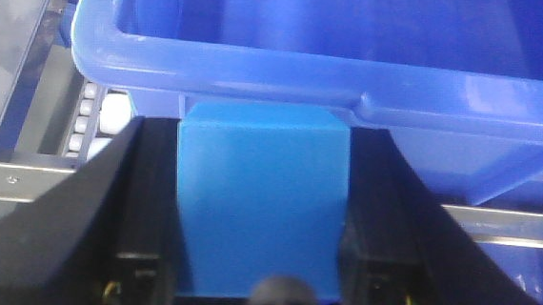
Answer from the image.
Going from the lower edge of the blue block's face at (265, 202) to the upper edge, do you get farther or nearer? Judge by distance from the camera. nearer
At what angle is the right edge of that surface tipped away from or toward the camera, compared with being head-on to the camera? away by 5°
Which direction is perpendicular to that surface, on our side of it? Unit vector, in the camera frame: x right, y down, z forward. x=0.10, y=0.30, z=-0.95
